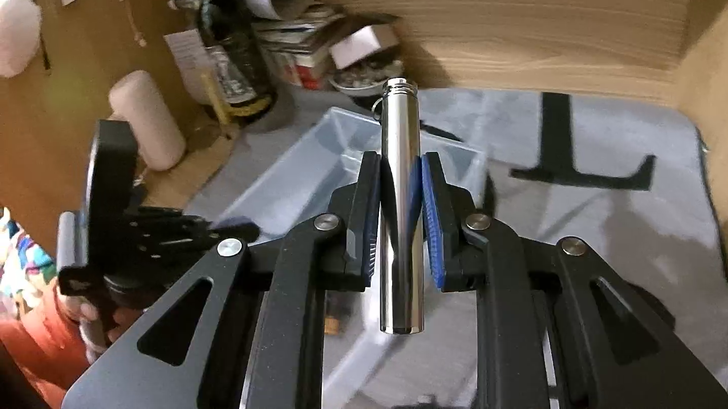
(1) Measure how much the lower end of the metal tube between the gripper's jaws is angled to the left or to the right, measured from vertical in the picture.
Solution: 1 degree right
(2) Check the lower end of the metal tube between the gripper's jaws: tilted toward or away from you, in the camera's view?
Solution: toward
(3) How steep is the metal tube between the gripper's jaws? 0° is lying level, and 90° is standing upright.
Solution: 23 degrees
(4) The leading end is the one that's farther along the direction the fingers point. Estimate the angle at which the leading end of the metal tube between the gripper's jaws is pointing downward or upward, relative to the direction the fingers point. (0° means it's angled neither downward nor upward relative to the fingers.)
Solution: 43 degrees up
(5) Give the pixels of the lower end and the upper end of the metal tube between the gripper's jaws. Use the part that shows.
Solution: [402, 333] and [399, 78]
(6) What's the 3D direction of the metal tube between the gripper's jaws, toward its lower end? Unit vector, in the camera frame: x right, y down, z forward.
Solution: x=-0.03, y=0.98, z=-0.19
